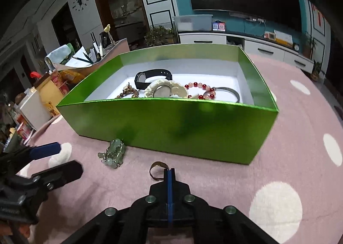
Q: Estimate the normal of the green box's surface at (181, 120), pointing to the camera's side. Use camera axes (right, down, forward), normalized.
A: x=-0.28, y=0.71, z=-0.65
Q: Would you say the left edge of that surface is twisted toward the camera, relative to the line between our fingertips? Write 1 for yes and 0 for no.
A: 0
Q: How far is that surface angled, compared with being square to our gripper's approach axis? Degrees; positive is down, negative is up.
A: 40
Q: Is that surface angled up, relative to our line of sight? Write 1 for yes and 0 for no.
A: 0
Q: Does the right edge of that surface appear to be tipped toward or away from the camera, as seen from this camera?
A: toward
